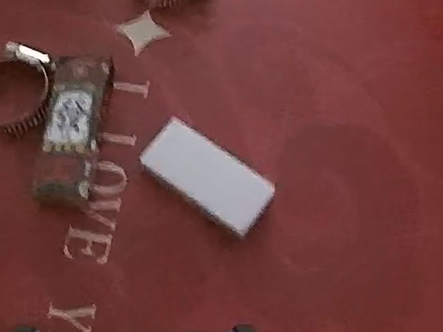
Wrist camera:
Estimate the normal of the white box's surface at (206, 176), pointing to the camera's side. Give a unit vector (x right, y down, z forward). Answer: [0.05, -0.37, -0.93]
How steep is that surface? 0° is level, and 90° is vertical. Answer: 1 deg
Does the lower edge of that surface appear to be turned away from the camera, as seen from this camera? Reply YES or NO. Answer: NO
